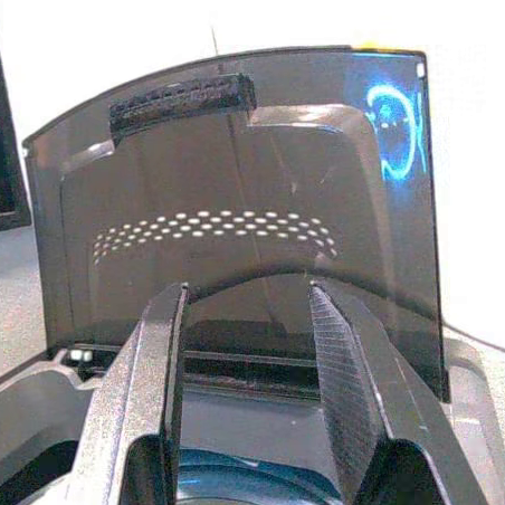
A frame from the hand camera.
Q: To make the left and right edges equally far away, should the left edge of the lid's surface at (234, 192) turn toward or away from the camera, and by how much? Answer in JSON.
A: {"turn": "toward", "degrees": 25}
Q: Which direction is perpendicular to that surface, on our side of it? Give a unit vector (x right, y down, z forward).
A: [-0.38, 0.17, -0.91]
